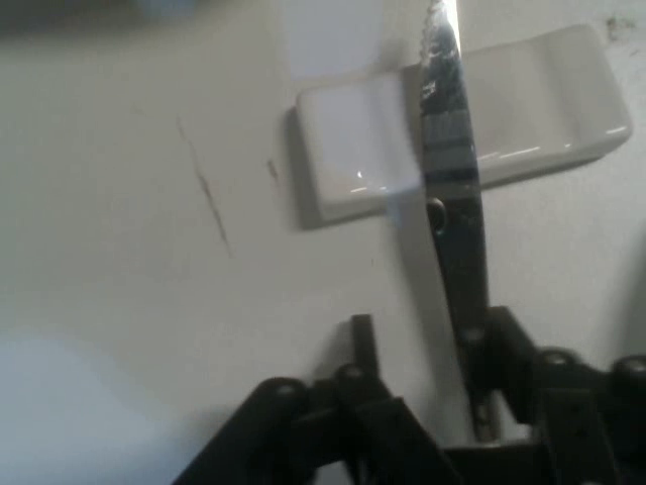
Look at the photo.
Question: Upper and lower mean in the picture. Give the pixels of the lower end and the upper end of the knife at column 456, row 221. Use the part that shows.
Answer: column 483, row 441 and column 432, row 0

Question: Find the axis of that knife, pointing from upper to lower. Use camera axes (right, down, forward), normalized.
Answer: x=0.10, y=0.99, z=-0.08

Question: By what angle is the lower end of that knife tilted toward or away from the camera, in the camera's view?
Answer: 6 deg toward

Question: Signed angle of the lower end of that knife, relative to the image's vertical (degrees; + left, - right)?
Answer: -7

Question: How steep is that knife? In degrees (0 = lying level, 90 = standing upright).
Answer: 3 deg

